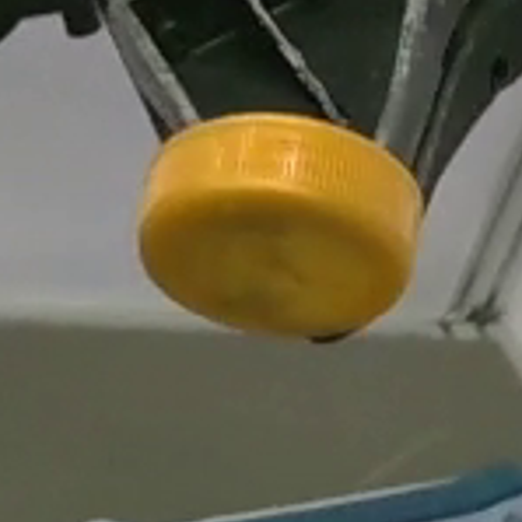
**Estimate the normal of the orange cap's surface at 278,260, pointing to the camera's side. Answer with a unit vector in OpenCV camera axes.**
(-0.11, 0.78, -0.62)

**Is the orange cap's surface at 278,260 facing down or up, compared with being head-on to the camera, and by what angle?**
down by 51 deg

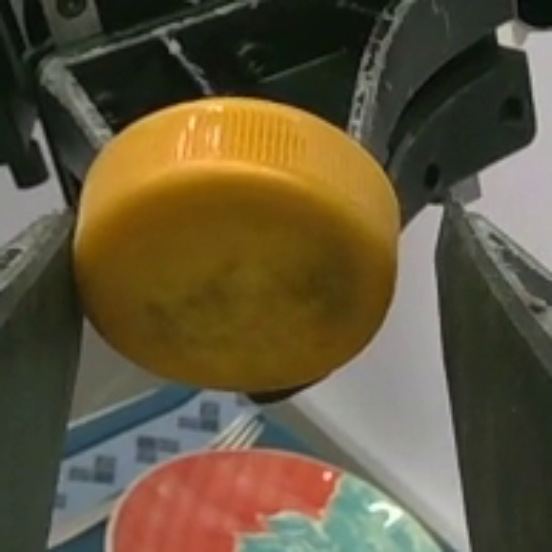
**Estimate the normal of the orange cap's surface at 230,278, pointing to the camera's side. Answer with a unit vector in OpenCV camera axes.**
(-0.08, 0.65, -0.76)

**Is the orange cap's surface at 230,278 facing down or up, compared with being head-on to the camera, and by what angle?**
down by 41 deg

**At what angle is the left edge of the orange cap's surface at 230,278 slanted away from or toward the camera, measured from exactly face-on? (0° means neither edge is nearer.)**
away from the camera by 9 deg

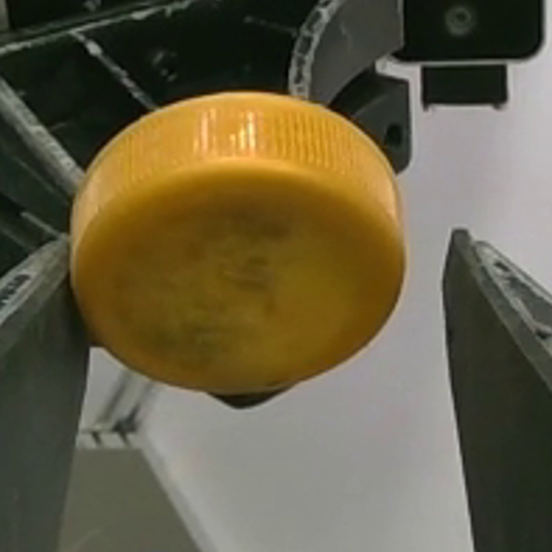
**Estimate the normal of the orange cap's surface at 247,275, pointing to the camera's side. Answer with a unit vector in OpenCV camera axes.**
(0.04, 0.63, -0.78)

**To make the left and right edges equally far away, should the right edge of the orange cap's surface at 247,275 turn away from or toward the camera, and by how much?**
turn it toward the camera by 2 deg

